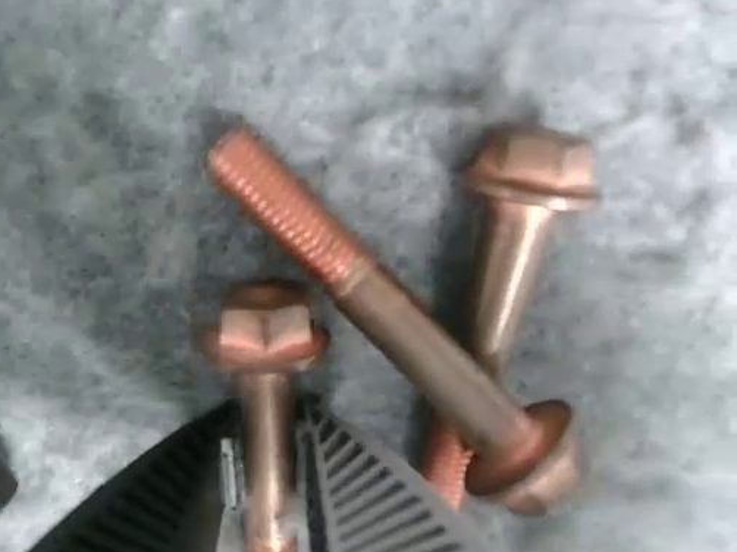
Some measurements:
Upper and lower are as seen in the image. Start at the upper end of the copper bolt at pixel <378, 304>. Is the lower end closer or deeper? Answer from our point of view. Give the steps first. Ends: lower <549, 478>; upper <219, 141>
Axis, upper to lower (right, down, forward): (0.67, 0.70, 0.23)
Result: Deeper.
